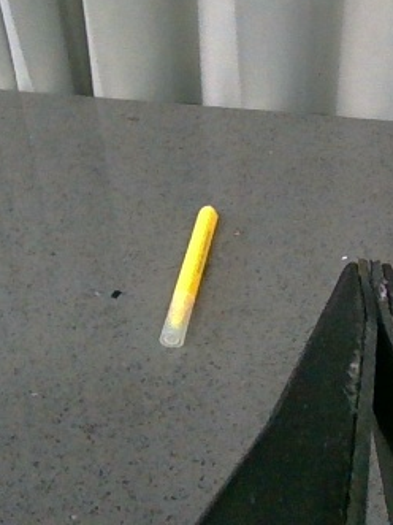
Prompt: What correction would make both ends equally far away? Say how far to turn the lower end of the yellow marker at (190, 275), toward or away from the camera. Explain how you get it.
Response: Ends: lower (169, 347); upper (210, 206)
Axis, upper to lower (right, down, forward): [-0.19, 0.69, -0.70]
Result: turn it 44 degrees away from the camera

